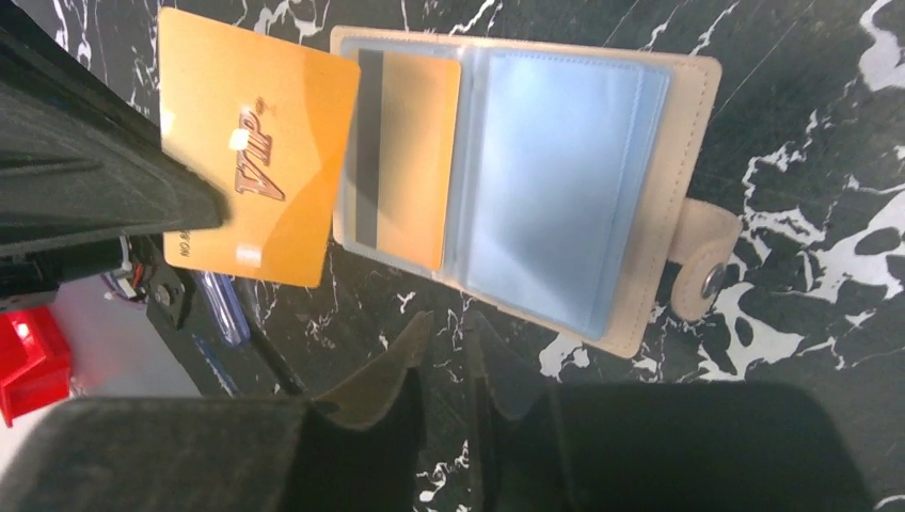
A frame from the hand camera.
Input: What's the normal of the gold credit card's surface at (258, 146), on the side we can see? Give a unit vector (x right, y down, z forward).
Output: (0.14, 0.52, -0.85)
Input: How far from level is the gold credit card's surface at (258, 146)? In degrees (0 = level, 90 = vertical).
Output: 44 degrees
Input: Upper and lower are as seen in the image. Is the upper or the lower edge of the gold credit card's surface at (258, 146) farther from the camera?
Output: Lower
